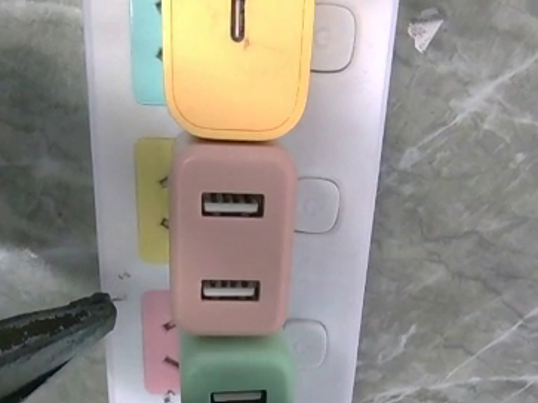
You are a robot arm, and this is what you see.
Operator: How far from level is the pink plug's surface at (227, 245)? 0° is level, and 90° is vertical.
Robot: 1 degree
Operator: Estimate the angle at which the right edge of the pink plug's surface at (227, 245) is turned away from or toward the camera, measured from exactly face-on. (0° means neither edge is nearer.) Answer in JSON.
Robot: {"direction": "away", "degrees": 1}
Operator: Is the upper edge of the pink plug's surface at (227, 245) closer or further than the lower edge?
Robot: closer
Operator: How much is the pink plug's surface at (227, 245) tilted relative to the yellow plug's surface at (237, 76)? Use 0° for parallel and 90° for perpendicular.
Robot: 1 degree
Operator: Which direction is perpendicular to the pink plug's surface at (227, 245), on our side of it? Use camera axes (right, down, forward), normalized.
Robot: [0.08, 0.16, -0.98]
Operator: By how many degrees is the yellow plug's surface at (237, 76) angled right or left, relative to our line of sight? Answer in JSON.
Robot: {"direction": "right", "degrees": 2}
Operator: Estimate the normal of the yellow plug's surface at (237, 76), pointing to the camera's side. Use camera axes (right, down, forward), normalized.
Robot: [0.09, 0.14, -0.99]
